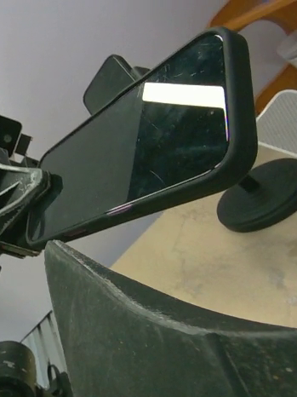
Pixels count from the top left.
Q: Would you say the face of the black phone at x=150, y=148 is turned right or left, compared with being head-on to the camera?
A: Left
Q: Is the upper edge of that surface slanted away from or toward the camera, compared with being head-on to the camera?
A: Away
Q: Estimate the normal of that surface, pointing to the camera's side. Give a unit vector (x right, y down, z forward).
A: x=-0.72, y=-0.31, z=-0.62
